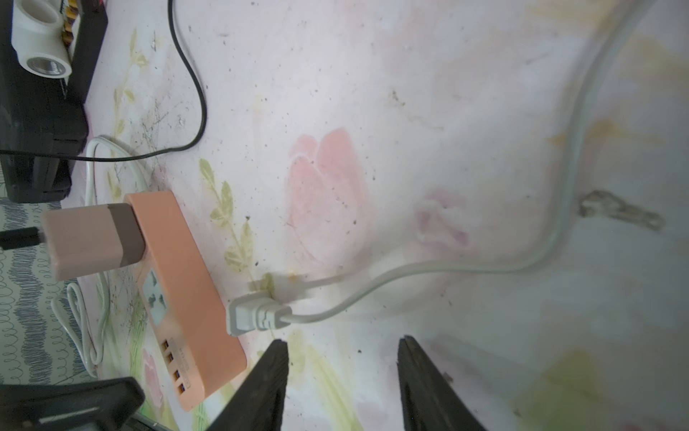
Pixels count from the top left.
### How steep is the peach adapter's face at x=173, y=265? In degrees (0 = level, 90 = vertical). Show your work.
Normal (right, down, forward): x=0.59, y=-0.58, z=-0.56
Up: x=-0.53, y=0.12, z=-0.84
Result: 85°.

